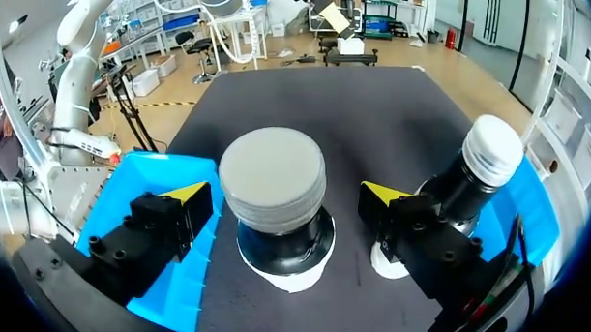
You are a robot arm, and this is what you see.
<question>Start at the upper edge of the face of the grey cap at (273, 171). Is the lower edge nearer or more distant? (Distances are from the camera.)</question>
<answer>nearer</answer>
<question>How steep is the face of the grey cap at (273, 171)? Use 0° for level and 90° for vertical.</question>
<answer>5°</answer>
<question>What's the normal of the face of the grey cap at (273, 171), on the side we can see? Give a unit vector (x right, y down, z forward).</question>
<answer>(-0.06, -0.57, -0.82)</answer>
